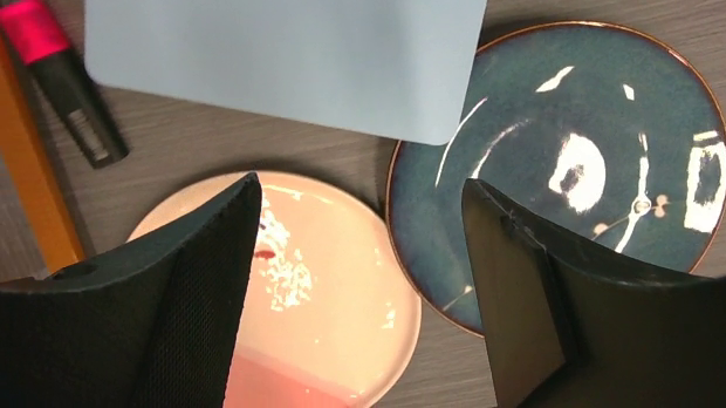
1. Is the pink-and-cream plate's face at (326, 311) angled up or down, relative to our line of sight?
Down.
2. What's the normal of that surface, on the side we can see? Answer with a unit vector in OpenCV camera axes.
x=-0.01, y=0.40, z=-0.92
